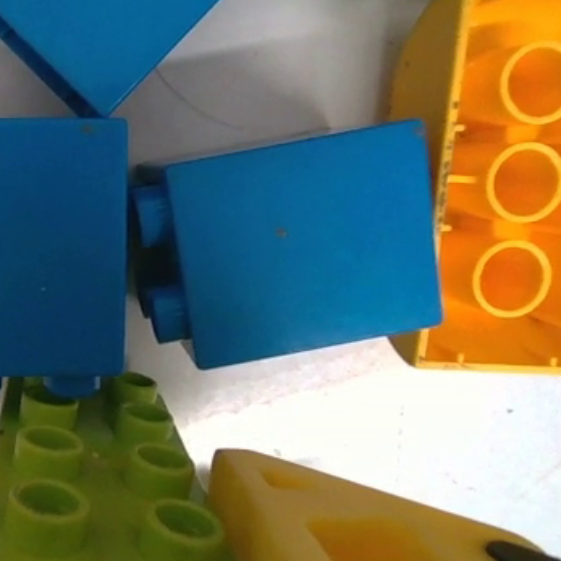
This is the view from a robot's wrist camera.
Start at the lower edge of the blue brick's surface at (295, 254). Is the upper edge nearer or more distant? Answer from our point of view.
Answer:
nearer
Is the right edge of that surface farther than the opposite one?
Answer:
yes
